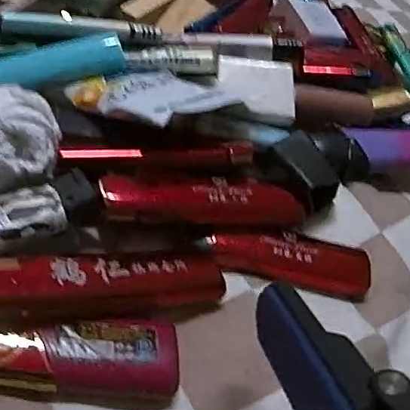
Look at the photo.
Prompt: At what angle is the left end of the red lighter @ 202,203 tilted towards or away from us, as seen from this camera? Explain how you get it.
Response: Ends: left 98,199; right 306,206
Axis, right to left (right, down, forward): (-0.91, -0.03, -0.40)
Result: 25 degrees towards us

